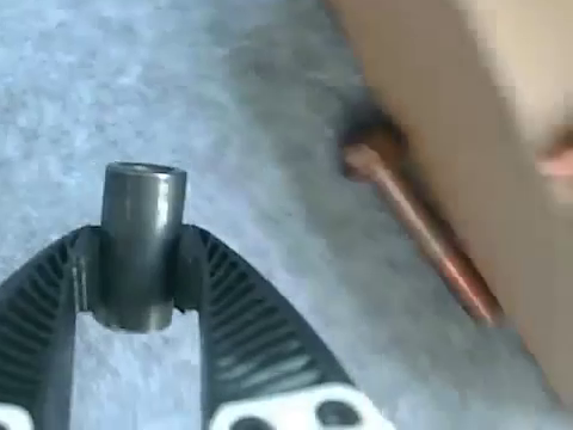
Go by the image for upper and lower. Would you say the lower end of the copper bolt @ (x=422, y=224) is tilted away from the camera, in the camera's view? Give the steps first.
Ends: lower (x=494, y=324); upper (x=358, y=136)
Axis, upper to lower (right, down, forward): [0.57, 0.73, 0.39]
Result: Yes.
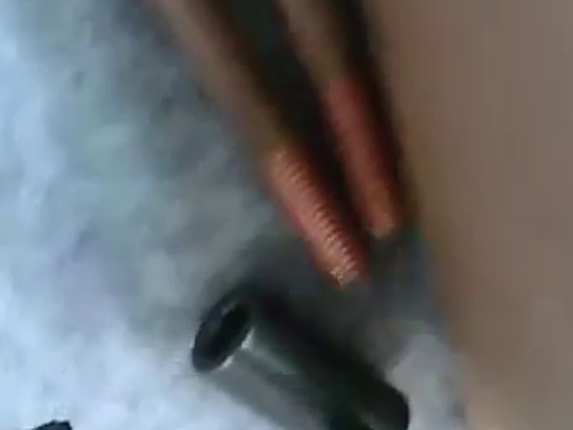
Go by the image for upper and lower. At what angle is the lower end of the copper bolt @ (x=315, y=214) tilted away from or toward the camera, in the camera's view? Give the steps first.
Ends: lower (x=355, y=279); upper (x=276, y=149)
Axis, upper to lower (right, down, forward): [0.49, 0.77, 0.41]
Result: 25 degrees away.
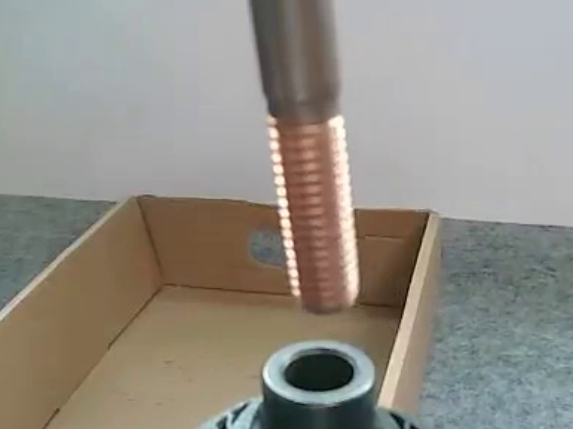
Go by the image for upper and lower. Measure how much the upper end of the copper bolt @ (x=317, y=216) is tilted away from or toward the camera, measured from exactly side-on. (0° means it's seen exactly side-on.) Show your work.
Ends: upper (x=304, y=114); lower (x=328, y=312)
Axis, lower to upper (right, down, forward): [-0.12, -0.80, -0.59]
Result: 37 degrees toward.
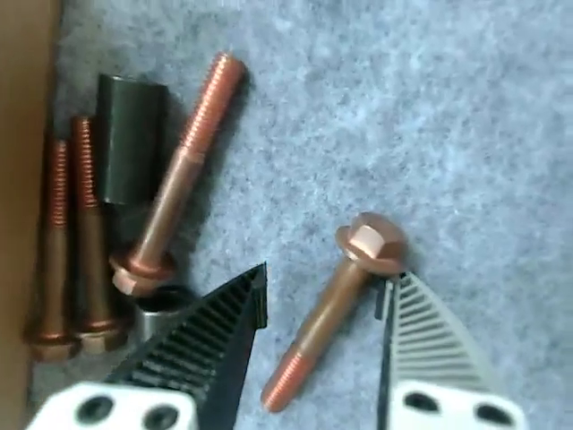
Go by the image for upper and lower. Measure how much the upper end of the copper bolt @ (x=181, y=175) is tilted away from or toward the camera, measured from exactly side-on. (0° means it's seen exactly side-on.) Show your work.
Ends: upper (x=229, y=55); lower (x=133, y=296)
Axis, lower to upper (right, down, forward): [0.42, -0.87, -0.25]
Result: 17 degrees toward.
